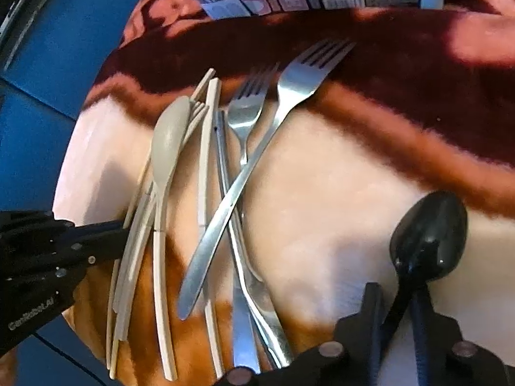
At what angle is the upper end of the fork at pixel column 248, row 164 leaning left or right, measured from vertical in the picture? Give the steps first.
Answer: Ends: upper column 339, row 32; lower column 184, row 309
Result: 29 deg right
